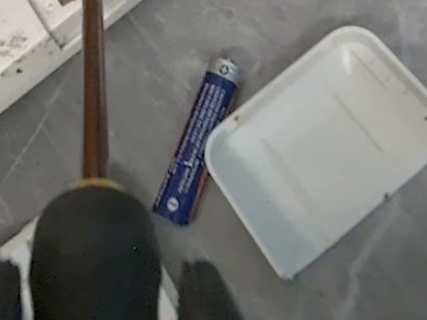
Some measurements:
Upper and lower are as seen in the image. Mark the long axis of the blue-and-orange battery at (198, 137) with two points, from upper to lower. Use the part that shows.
(227, 58) and (167, 220)

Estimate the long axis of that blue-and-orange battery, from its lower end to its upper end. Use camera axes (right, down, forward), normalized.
x=0.38, y=-0.92, z=0.12

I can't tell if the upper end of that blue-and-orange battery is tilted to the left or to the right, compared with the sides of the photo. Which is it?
To the right

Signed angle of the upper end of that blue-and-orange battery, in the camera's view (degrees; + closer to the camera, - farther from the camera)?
-8

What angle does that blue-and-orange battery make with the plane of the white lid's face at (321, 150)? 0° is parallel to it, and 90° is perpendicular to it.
7 deg

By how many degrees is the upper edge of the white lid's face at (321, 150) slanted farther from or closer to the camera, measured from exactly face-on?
Farther from the camera by 5 deg

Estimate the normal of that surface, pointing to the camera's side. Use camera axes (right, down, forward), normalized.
x=-0.15, y=-0.07, z=-0.99

